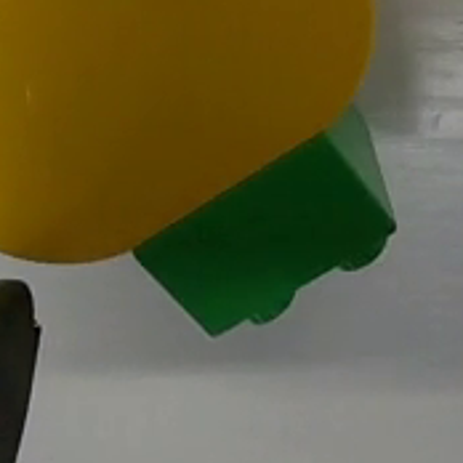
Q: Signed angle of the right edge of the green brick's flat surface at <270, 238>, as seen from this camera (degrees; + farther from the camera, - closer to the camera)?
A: 6
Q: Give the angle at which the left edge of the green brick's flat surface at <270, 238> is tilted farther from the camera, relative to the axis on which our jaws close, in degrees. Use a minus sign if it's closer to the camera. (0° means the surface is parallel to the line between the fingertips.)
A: -6
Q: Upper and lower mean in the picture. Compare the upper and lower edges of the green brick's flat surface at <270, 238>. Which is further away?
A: The lower edge.
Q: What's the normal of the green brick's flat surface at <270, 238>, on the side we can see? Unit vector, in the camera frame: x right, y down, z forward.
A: [0.05, 0.58, -0.81]
